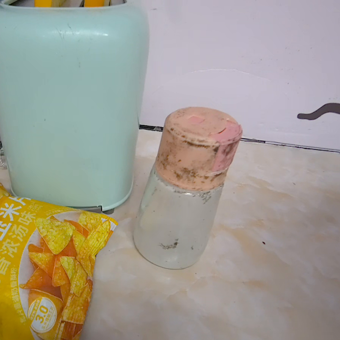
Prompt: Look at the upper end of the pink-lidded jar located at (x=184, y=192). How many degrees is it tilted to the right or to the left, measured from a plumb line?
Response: 4° left

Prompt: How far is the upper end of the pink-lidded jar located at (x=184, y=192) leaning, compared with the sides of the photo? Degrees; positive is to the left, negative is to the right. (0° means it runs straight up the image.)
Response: -15

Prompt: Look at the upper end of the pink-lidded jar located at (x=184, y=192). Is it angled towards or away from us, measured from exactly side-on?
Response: towards

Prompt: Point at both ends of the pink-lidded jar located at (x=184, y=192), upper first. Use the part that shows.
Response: (x=207, y=108) and (x=164, y=267)

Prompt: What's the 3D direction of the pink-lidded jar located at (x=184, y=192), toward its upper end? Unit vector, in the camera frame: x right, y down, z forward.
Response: (0.18, -0.89, -0.42)

